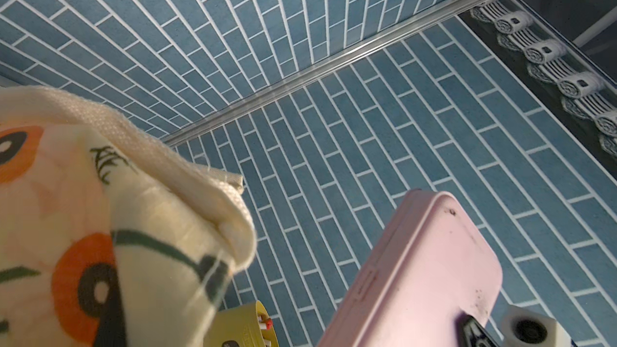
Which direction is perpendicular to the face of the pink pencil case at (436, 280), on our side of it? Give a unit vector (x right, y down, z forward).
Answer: x=0.70, y=0.06, z=-0.71
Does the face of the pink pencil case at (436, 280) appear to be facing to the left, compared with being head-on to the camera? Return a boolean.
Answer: False
